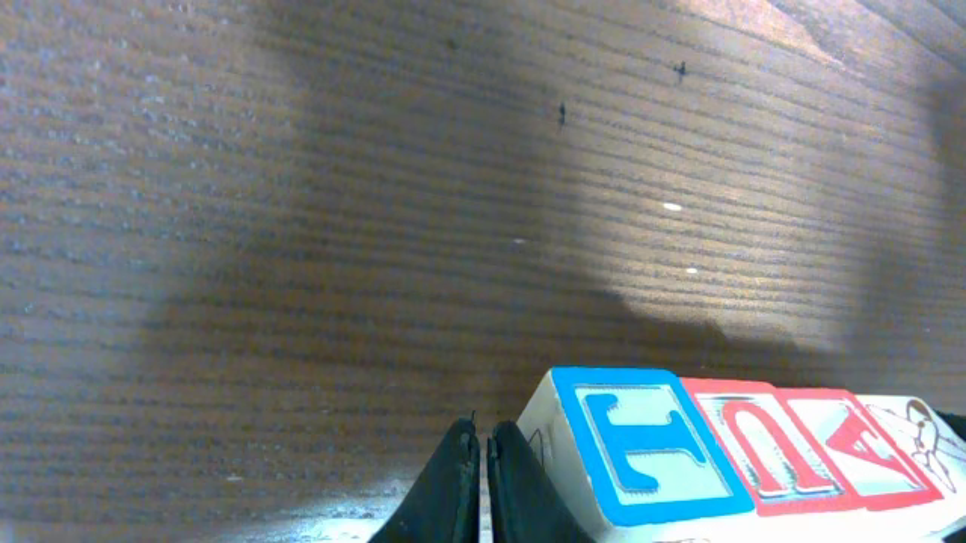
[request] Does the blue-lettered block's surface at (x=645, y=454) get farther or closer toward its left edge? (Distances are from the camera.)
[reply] closer
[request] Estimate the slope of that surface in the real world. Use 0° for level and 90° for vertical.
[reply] 46 degrees
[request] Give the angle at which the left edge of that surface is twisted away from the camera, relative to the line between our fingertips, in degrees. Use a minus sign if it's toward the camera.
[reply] -18
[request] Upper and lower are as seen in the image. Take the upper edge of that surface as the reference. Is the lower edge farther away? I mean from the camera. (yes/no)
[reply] no
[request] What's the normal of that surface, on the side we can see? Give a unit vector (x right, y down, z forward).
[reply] (0.31, -0.69, -0.65)
